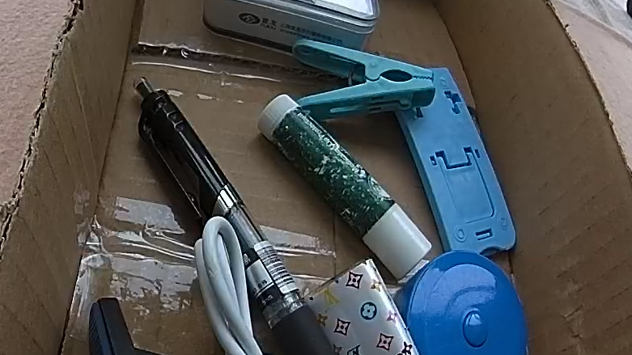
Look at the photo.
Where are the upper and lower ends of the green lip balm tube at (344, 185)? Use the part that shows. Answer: (267, 105) and (416, 270)
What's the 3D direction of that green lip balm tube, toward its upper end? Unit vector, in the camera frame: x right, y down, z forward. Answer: (-0.68, -0.70, 0.21)
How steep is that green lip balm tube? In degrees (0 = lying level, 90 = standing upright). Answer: 1°
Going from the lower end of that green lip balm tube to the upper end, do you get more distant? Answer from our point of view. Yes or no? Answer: Yes
